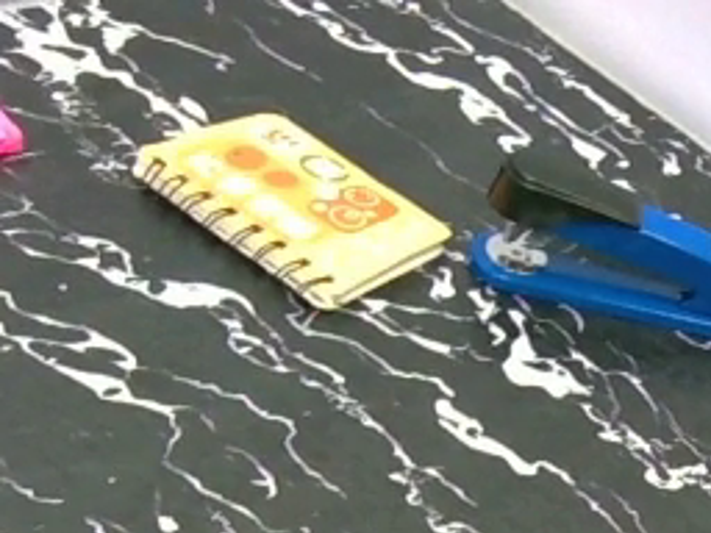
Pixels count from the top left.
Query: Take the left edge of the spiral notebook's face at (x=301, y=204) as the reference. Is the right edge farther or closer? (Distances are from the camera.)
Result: farther
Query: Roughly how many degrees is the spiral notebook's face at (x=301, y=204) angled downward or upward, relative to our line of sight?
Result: 54 deg upward
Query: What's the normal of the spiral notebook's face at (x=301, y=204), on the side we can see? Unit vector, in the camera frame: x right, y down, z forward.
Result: [0.12, -0.77, -0.62]
